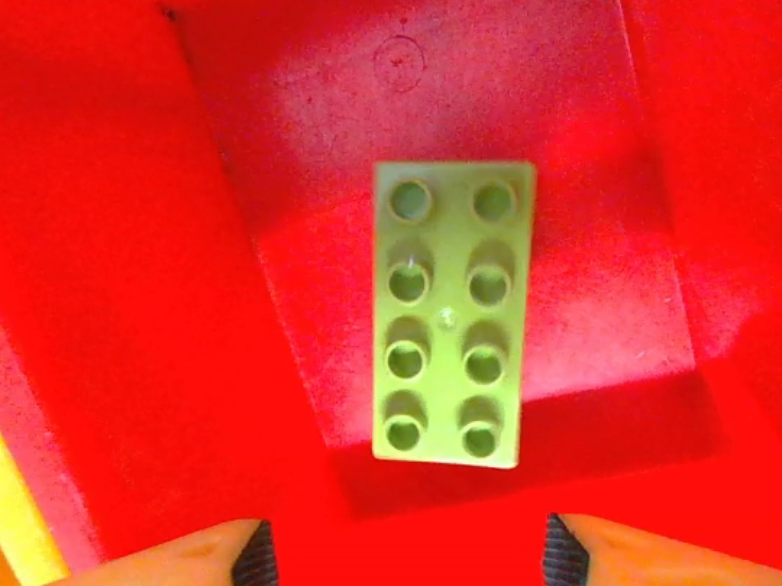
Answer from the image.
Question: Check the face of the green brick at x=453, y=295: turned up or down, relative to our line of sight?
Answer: down

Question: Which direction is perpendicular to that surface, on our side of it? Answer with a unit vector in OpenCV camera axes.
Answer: x=-0.19, y=0.22, z=-0.96

